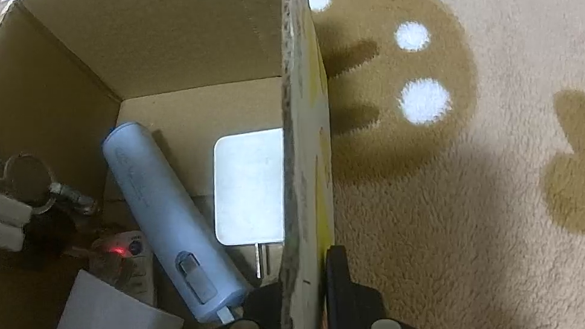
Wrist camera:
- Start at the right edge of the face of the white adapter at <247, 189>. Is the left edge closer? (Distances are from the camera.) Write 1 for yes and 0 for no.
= 0
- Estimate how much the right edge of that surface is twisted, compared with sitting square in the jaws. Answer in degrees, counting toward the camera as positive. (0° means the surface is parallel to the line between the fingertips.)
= 11
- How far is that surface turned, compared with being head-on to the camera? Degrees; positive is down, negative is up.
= -12
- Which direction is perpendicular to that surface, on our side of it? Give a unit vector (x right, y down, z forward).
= (-0.23, -0.26, -0.94)
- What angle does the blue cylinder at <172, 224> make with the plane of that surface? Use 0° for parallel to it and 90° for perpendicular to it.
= 1 deg
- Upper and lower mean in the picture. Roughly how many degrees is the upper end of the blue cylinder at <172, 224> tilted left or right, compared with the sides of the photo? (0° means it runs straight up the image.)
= left by 32 deg
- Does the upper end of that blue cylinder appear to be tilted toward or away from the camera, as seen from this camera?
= away from the camera
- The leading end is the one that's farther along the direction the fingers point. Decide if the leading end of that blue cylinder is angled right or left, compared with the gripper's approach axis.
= left
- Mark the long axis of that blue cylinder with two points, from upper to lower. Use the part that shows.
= <117, 126> and <236, 318>
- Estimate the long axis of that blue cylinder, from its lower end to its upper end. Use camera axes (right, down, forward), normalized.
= (-0.61, -0.71, 0.37)
